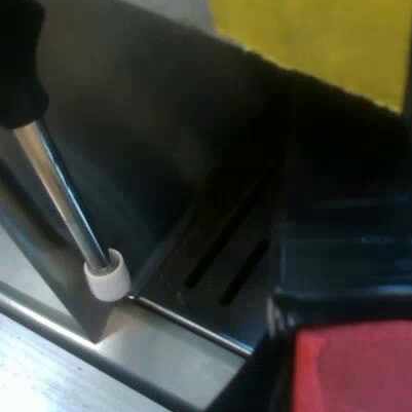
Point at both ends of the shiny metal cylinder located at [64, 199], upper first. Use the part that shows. [25, 124] and [102, 270]
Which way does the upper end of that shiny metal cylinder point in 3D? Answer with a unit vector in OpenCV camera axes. x=-0.14, y=-0.60, z=-0.79
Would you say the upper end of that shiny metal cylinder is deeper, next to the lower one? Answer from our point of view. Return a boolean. false
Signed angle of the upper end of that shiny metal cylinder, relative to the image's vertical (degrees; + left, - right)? 28
